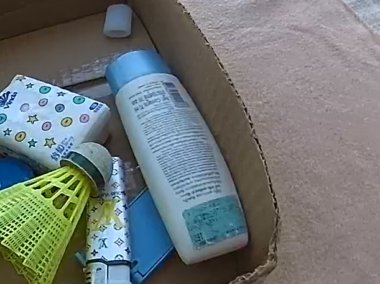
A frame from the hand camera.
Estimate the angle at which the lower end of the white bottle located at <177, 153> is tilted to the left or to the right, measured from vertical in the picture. Right by 24°.
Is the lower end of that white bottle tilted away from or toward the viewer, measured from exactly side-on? Toward.
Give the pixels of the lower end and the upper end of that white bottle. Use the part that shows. <218, 257> and <125, 53>
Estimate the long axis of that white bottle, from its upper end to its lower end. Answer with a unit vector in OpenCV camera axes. [0.38, 0.75, -0.53]
